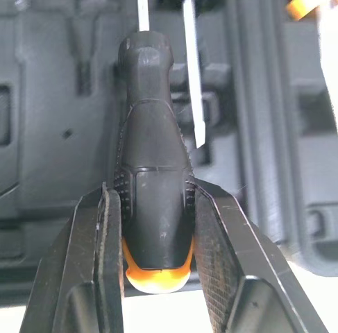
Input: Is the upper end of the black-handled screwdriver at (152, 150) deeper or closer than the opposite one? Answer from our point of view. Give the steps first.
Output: Ends: upper (140, 0); lower (162, 292)
Axis, lower to upper (right, down, forward): x=-0.09, y=-0.96, z=0.27
Result: Deeper.
